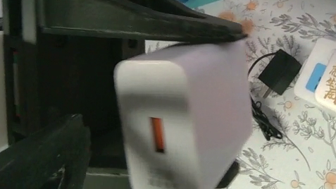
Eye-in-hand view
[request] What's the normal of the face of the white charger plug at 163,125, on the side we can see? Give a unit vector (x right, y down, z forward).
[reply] x=-0.54, y=0.38, z=-0.75
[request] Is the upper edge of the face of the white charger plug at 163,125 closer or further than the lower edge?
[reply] Closer
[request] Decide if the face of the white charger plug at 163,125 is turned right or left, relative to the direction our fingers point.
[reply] Left
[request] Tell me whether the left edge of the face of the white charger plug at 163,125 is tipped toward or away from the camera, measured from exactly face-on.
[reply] Away from the camera
